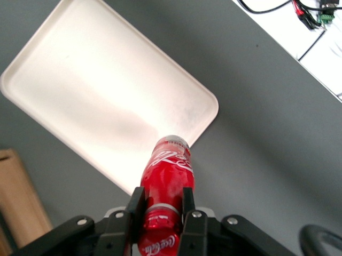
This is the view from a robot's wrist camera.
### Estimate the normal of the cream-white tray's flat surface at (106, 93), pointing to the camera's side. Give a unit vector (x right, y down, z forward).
[0.03, 0.07, -1.00]

